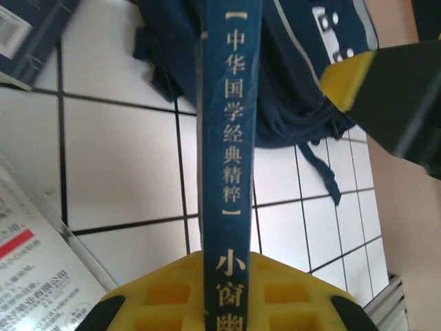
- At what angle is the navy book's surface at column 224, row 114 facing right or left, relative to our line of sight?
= 0 degrees
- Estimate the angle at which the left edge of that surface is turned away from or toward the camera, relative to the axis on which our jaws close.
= 0 degrees
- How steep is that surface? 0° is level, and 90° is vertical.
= 47 degrees
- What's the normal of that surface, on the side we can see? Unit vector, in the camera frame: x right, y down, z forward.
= [-0.01, 0.19, -0.98]
